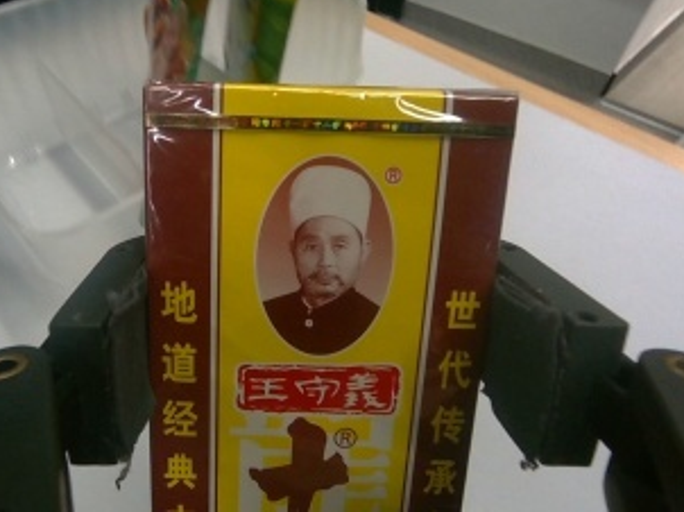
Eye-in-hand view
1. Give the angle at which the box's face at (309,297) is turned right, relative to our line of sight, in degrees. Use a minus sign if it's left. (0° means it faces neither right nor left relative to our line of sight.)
5
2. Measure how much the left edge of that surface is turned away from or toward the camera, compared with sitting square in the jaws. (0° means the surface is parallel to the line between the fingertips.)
0 degrees
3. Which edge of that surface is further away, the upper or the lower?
lower
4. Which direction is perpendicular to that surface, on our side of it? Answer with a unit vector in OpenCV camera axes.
(0.14, 0.24, -0.96)
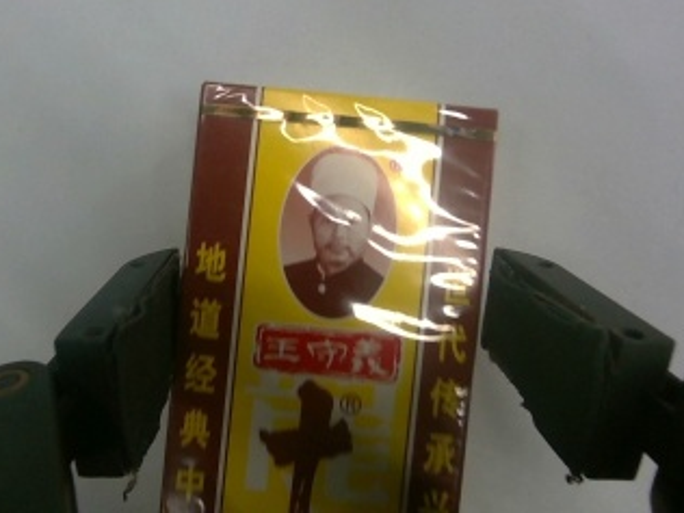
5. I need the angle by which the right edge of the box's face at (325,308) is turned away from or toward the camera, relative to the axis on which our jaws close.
toward by 2 degrees
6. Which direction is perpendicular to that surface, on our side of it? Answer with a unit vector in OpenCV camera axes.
(0.07, 0.01, -1.00)
